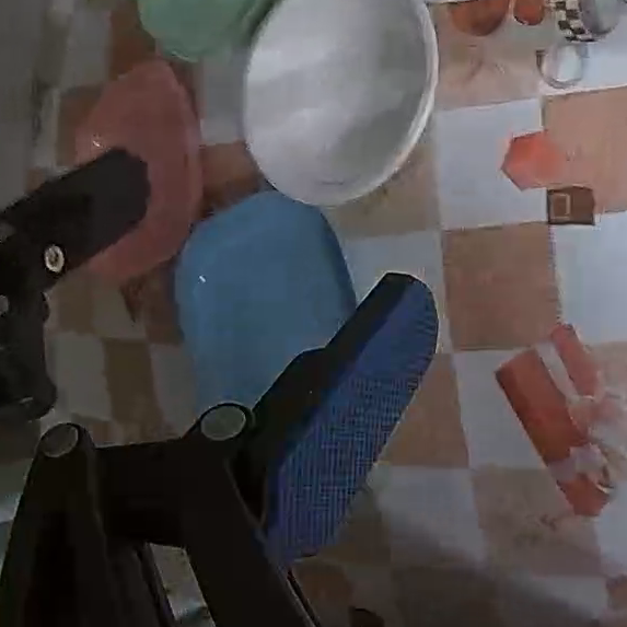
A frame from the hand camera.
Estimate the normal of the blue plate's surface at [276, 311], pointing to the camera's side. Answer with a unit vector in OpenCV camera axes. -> x=-0.54, y=0.08, z=-0.84
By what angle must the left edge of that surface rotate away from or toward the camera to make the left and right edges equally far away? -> Turn it toward the camera by 36°.
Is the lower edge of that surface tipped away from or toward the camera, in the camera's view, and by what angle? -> Away by 5°.
